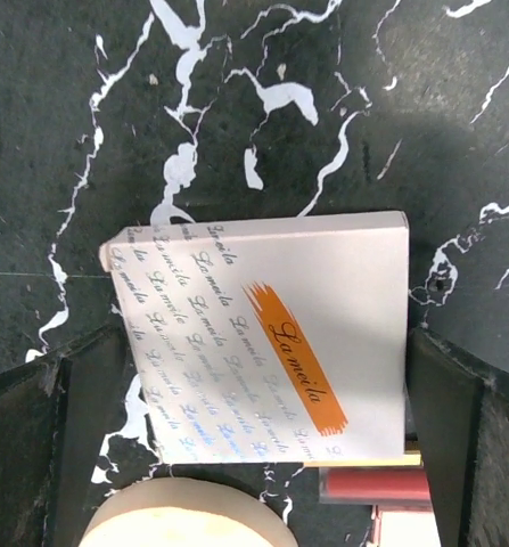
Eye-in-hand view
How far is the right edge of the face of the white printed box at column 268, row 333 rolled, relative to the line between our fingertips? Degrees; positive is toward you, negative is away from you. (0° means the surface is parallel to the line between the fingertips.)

4

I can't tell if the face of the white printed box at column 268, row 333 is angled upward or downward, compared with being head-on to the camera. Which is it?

Down

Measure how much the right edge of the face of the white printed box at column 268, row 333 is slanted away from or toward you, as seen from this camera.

Toward by 6 deg

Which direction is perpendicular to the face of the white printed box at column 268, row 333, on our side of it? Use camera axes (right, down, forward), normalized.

(-0.11, 0.42, -0.90)

